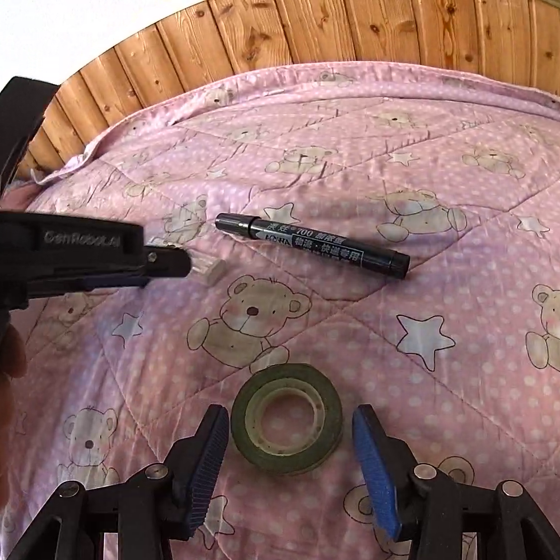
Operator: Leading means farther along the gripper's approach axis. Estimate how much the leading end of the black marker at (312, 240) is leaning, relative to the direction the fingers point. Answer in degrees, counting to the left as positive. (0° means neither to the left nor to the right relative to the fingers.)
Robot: 57
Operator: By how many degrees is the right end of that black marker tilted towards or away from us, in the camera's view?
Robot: Towards by 31 degrees
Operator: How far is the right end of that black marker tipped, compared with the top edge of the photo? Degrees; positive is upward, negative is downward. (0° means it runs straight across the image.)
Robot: -14
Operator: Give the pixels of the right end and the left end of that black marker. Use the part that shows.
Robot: (408, 268) and (215, 219)
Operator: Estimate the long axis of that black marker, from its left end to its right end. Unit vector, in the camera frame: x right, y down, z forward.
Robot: [0.81, 0.27, -0.52]
